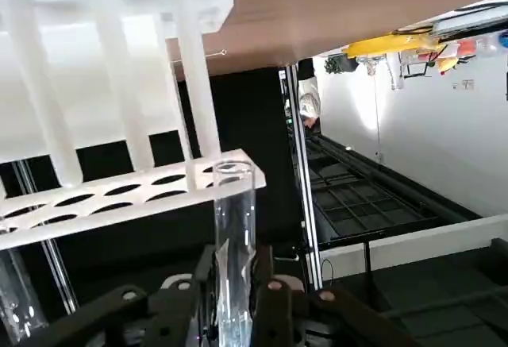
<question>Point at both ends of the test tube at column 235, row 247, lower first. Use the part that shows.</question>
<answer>column 230, row 346 and column 240, row 161</answer>
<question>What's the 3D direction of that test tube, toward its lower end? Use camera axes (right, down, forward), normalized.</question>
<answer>[-0.06, 0.99, 0.15]</answer>
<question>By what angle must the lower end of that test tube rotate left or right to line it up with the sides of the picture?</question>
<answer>Turn it 3° right</answer>
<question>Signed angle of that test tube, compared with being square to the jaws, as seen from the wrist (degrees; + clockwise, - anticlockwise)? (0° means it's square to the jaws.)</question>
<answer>4</answer>
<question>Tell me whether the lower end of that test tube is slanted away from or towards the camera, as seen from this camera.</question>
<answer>Away</answer>
